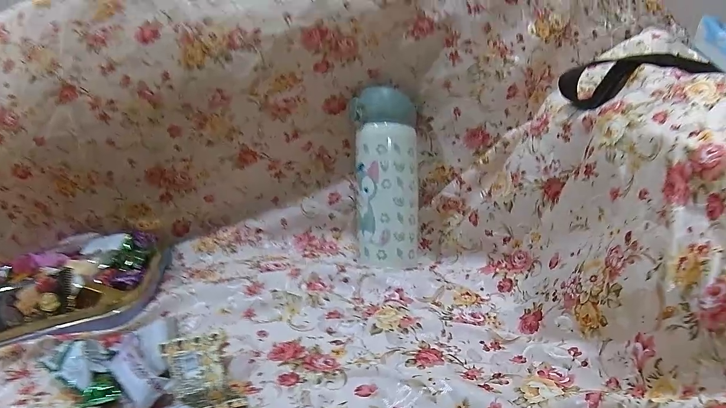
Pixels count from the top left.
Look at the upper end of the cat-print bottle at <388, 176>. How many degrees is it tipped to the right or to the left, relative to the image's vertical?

left by 1°

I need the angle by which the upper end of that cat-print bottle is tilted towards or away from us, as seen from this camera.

away by 6°

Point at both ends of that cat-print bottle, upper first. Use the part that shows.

<384, 86> and <388, 267>

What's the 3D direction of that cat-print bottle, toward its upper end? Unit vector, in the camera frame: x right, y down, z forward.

(0.00, -1.00, 0.04)

